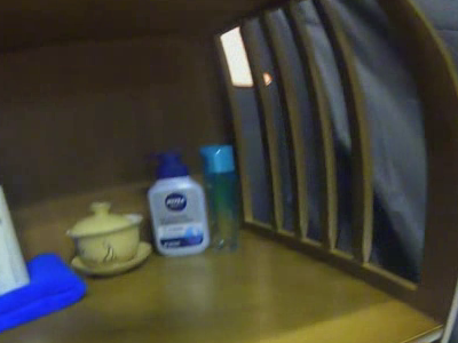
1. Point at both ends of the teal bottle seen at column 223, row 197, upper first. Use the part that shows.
column 217, row 145 and column 228, row 250
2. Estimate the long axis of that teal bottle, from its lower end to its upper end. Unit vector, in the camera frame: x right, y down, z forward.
x=-0.07, y=-0.99, z=-0.09
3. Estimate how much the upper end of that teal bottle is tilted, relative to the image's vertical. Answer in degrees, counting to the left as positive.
6
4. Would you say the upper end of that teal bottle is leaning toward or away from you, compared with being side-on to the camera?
toward
